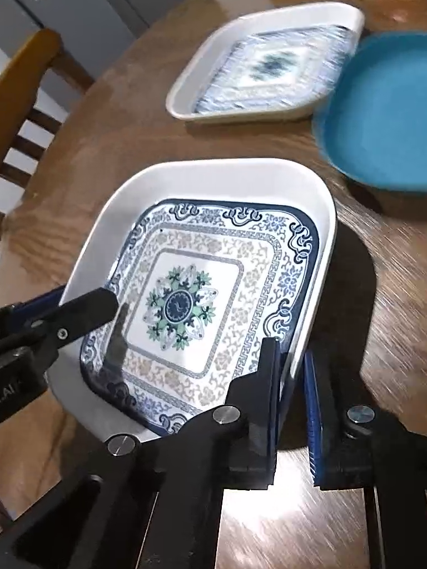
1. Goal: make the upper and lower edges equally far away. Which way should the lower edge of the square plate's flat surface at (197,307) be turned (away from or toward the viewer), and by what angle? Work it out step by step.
Normal (right, down, forward): x=-0.54, y=-0.33, z=-0.77
Result: turn it away from the viewer by 20 degrees
